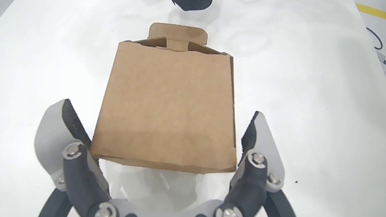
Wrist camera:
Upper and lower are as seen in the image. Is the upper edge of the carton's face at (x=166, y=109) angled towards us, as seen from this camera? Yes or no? no
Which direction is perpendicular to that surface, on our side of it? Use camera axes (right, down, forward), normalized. [0.16, -0.40, -0.90]
